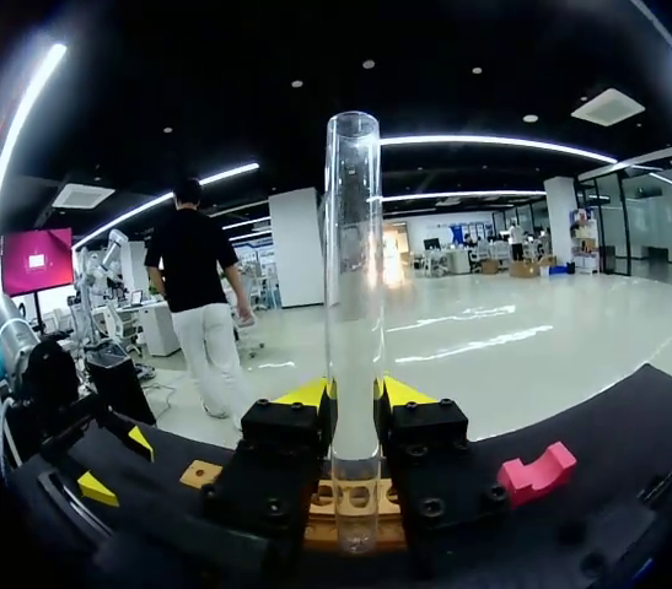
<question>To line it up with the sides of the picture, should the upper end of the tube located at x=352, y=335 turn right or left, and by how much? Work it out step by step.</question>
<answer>Ends: upper x=353, y=112; lower x=357, y=554
Result: 0°</answer>
